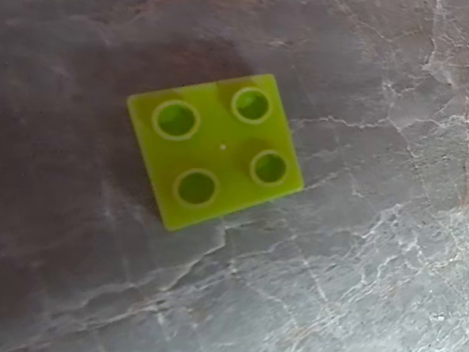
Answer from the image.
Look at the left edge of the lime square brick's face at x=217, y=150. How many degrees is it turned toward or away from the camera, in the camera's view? 5 degrees toward
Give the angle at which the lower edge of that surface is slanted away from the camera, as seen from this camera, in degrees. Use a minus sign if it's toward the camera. -4
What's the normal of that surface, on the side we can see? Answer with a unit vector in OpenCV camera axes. [0.11, -0.04, -0.99]
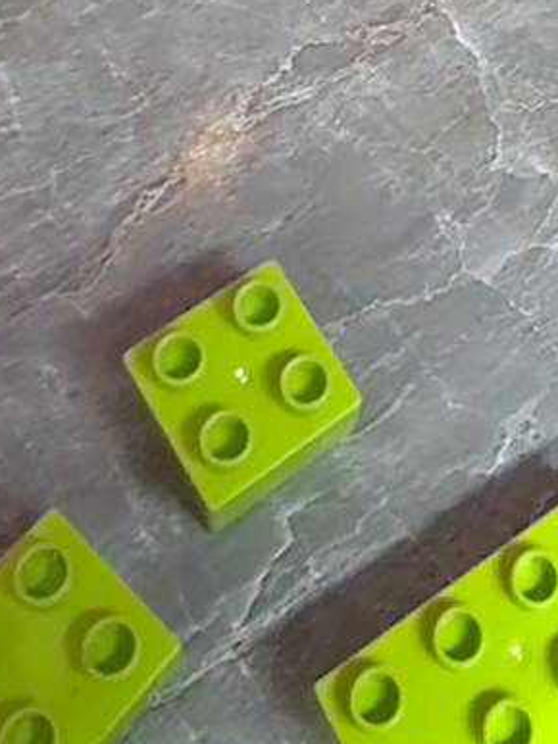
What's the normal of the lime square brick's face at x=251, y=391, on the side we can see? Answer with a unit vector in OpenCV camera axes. [0.02, -0.27, -0.96]
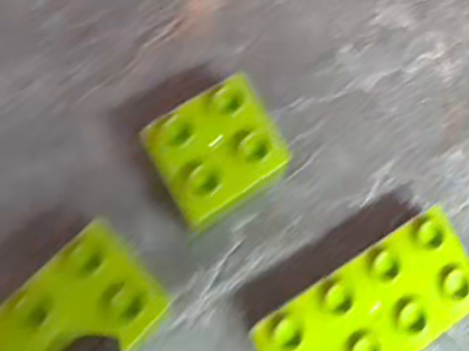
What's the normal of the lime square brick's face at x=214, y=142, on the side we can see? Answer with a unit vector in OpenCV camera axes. [0.06, -0.19, -0.98]
